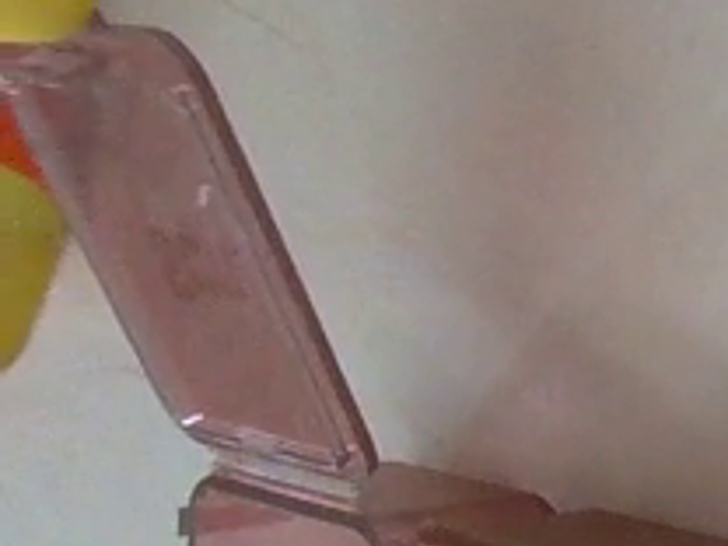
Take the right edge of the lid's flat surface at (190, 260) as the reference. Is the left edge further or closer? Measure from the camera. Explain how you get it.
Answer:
Normal (right, down, forward): (-0.70, 0.46, -0.55)
Result: Further
